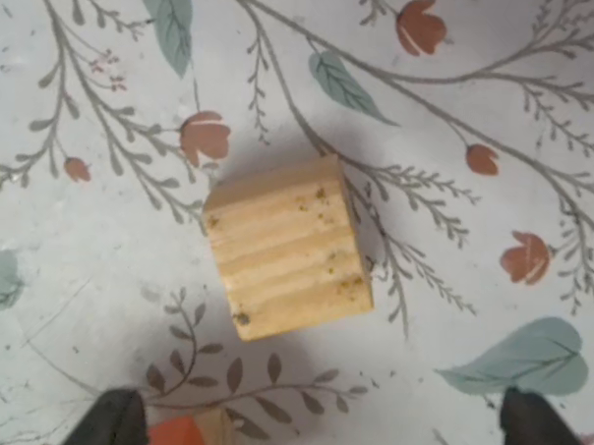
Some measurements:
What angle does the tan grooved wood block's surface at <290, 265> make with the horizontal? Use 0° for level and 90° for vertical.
1 degree
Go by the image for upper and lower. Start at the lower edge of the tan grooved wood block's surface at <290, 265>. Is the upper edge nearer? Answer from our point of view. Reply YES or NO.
YES
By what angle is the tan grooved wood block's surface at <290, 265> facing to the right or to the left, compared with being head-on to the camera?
6 degrees to the left
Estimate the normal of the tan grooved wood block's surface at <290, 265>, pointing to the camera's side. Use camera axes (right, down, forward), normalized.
[-0.09, 0.39, -0.92]
